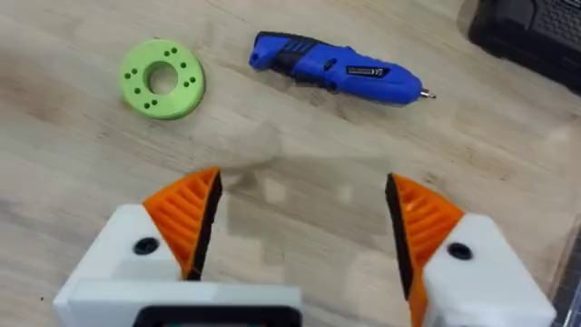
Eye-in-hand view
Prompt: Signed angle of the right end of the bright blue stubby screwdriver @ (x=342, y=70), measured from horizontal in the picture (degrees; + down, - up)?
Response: 17

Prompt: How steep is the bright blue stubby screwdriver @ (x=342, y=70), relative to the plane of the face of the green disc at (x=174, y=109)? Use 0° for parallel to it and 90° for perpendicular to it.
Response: 3°

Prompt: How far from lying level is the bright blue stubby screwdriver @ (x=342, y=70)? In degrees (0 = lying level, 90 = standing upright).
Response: 3°

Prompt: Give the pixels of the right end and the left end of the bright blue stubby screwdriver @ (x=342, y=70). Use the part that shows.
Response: (x=434, y=98) and (x=253, y=43)

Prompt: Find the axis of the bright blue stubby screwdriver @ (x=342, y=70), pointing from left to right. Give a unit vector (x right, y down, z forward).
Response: (0.96, 0.27, 0.06)

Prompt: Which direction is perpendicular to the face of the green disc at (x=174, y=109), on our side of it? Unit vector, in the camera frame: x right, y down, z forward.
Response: (0.12, -0.03, -0.99)

